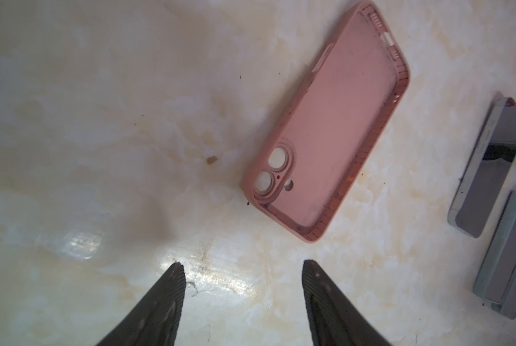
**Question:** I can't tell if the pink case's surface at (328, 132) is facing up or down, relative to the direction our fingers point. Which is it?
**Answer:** Up.

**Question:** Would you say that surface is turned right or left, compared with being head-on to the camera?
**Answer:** Right.

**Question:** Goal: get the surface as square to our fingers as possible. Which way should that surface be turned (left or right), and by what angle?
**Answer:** Turn it 21° left.

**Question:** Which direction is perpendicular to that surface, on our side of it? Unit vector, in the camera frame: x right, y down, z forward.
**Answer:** [0.43, 0.17, -0.89]

